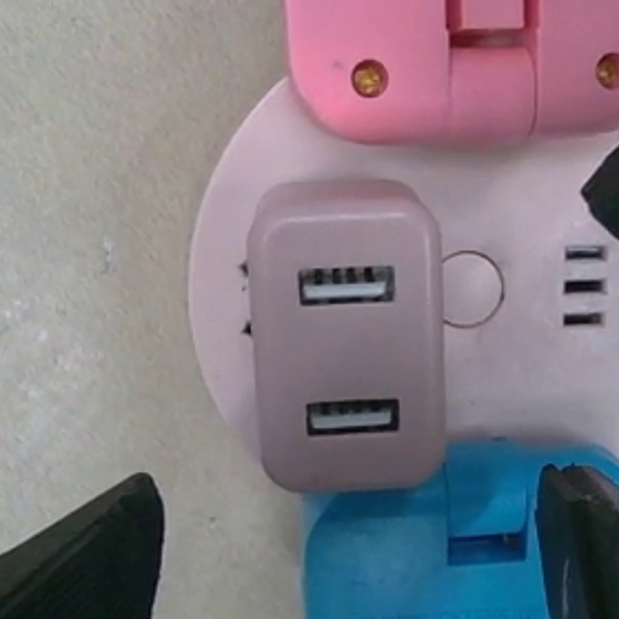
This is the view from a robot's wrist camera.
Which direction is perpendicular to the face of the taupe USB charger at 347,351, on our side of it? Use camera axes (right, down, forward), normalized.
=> x=0.04, y=0.16, z=-0.99
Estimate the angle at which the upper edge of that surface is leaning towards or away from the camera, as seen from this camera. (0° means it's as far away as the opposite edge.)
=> 12° towards
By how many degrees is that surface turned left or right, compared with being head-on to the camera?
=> 5° right
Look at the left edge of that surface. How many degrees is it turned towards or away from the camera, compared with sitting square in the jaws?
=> 8° towards
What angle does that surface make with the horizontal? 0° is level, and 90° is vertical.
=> 3°
